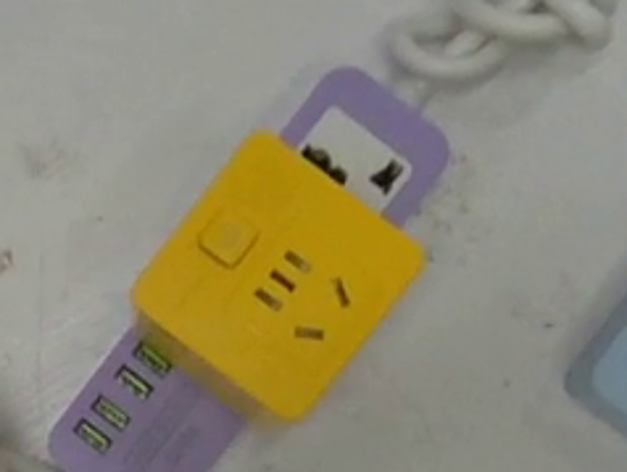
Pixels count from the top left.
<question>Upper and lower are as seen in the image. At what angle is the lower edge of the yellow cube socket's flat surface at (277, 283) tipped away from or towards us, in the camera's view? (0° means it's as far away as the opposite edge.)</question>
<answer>Towards by 10 degrees.</answer>
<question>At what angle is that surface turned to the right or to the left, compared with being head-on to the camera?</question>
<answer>Right by 7 degrees.</answer>
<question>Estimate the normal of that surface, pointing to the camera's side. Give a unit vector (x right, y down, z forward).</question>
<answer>(0.15, -0.21, -0.97)</answer>
